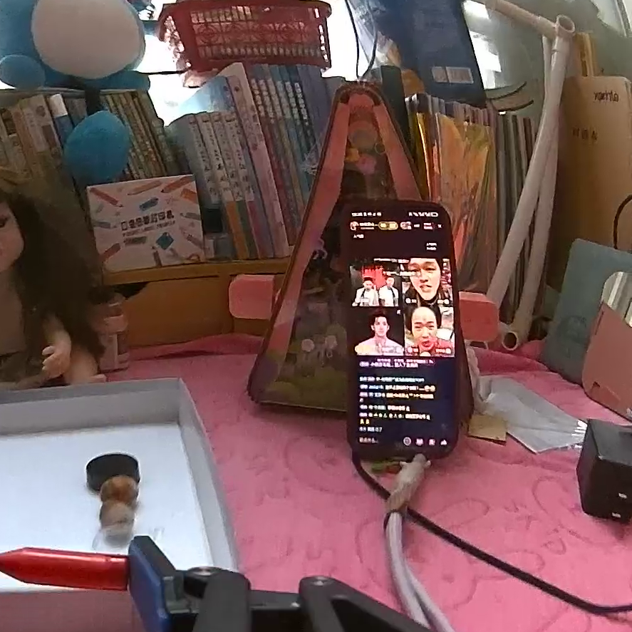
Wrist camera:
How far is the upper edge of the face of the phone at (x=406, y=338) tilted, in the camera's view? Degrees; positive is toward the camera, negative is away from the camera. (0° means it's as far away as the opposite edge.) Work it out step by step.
Normal (right, down, forward): [-0.06, -0.08, -0.99]
Result: -3
